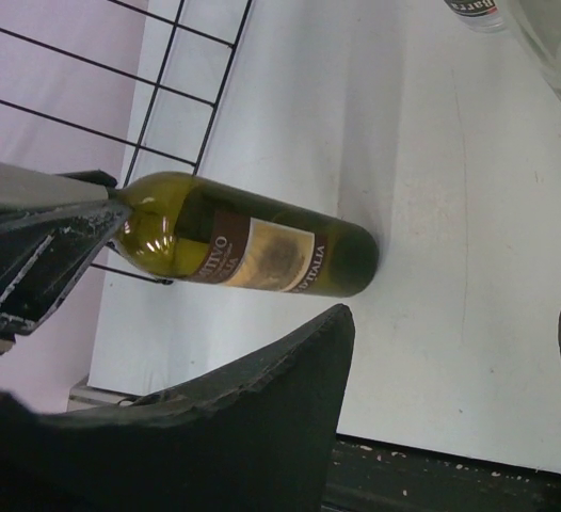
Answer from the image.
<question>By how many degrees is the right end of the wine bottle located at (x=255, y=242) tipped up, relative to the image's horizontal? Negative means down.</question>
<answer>-12</answer>
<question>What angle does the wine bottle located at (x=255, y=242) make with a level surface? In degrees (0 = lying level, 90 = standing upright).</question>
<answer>86 degrees.</answer>
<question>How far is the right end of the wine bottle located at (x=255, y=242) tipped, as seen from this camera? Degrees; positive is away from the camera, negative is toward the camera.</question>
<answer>34</answer>
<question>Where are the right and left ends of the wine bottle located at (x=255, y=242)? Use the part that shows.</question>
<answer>(x=376, y=268) and (x=107, y=211)</answer>
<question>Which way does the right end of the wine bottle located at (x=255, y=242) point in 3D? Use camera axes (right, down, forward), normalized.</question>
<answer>x=0.81, y=0.17, z=0.57</answer>
